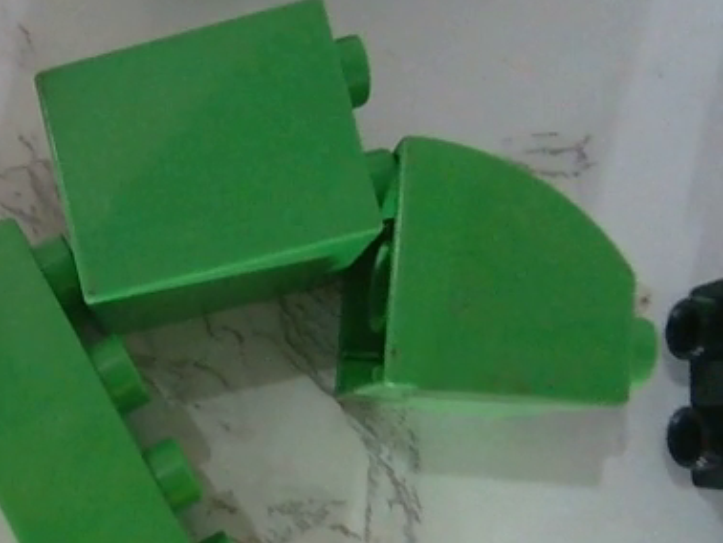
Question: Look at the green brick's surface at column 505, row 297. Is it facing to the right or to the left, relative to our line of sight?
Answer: Right

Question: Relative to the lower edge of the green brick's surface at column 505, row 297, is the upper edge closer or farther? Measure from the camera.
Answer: Farther

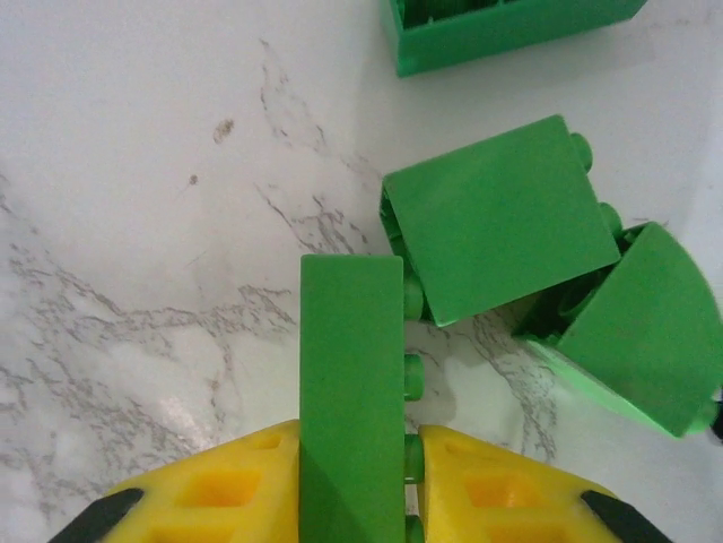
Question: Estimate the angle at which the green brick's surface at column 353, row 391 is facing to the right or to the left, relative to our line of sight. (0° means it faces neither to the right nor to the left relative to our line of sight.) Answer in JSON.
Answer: {"direction": "right", "degrees": 2}

